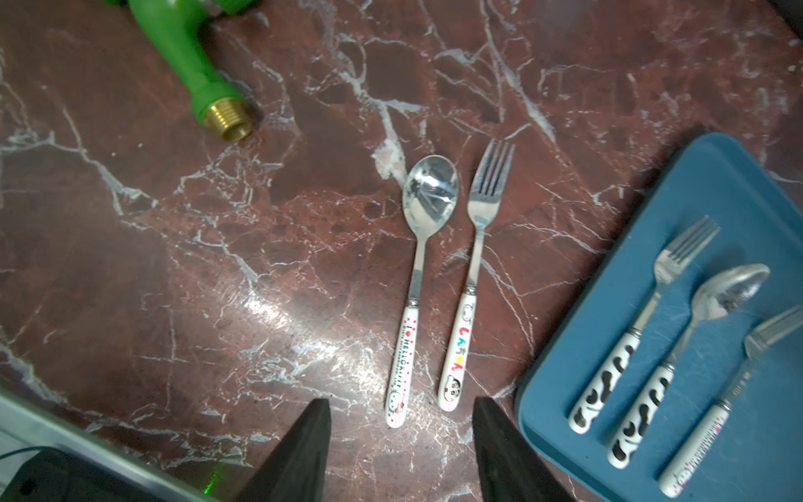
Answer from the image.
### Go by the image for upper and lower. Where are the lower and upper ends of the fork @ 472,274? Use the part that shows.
448,412 and 495,140

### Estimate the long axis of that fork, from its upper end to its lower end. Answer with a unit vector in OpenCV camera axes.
x=-0.19, y=0.98, z=-0.01

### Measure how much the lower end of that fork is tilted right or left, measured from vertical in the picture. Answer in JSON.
{"direction": "left", "degrees": 10}

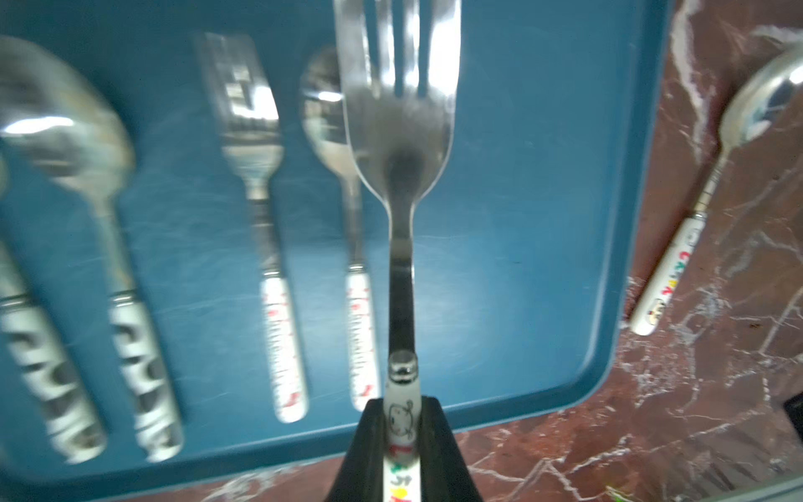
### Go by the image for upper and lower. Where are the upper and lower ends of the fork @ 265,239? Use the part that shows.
233,34 and 294,421

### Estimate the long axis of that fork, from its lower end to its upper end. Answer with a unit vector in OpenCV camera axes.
x=-0.08, y=-0.98, z=-0.18

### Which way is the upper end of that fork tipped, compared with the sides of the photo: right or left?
Left

